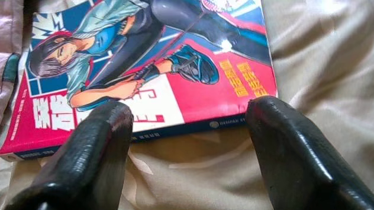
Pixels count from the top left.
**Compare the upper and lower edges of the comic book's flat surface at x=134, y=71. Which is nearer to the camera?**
lower

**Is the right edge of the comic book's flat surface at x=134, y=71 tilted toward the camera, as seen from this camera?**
yes

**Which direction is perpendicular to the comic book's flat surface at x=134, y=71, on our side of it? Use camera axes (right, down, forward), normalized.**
x=-0.34, y=-0.48, z=-0.81

